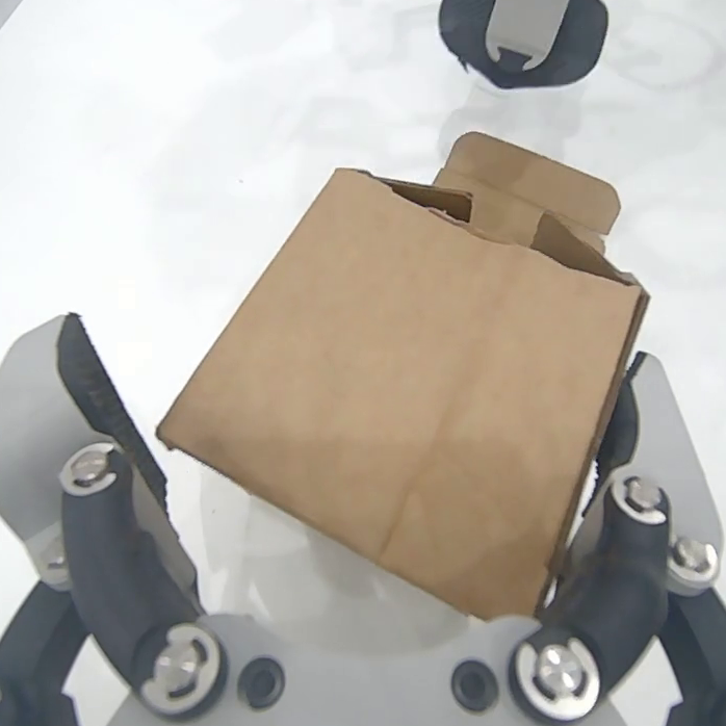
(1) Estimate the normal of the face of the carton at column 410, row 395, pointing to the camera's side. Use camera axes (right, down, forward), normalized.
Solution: (-0.02, -0.40, -0.92)
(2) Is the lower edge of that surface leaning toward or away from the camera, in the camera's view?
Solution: toward
